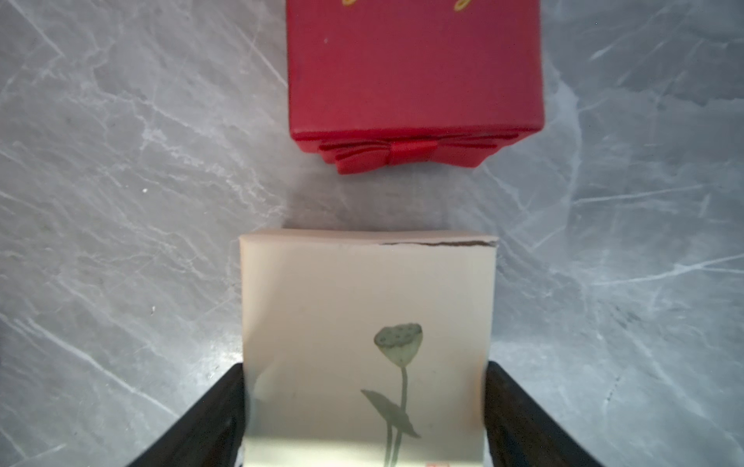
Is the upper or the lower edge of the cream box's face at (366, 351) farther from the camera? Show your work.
Normal (right, down, forward): [0.02, 0.13, -0.99]
Result: The lower edge
